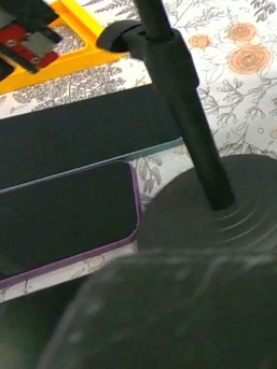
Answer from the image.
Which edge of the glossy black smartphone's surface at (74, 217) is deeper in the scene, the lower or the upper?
Upper

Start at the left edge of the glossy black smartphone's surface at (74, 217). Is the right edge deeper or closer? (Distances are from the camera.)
Closer

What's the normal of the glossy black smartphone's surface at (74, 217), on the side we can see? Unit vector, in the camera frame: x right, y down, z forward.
[-0.35, -0.52, -0.78]

